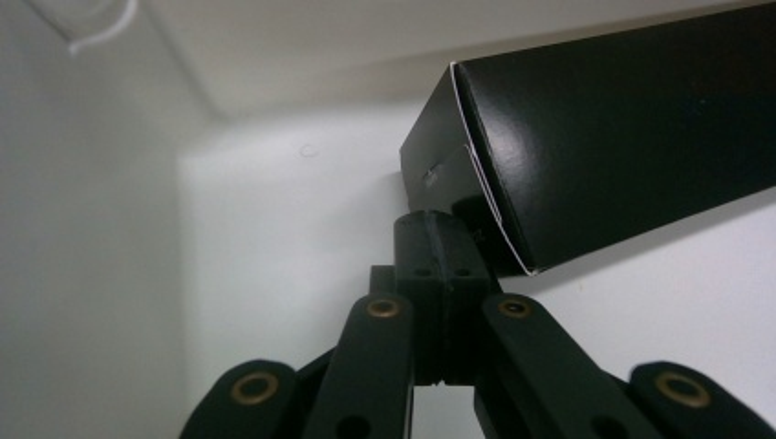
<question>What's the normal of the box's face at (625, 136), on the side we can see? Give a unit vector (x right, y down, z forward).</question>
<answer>(0.16, -0.19, -0.97)</answer>
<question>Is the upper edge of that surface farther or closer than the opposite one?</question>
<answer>farther</answer>
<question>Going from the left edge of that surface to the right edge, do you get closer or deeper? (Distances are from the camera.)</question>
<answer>deeper</answer>
